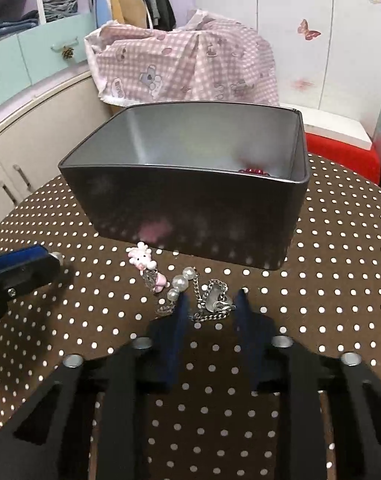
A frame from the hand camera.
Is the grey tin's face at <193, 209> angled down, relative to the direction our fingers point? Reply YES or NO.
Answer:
YES
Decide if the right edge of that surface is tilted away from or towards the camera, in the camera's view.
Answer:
Towards.
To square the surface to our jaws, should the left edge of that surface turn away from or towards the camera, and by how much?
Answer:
Turn it towards the camera by 15 degrees.
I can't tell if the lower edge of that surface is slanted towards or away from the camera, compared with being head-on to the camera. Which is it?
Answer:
Away.
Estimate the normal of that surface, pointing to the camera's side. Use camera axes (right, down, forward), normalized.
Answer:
(-0.31, 0.77, -0.55)
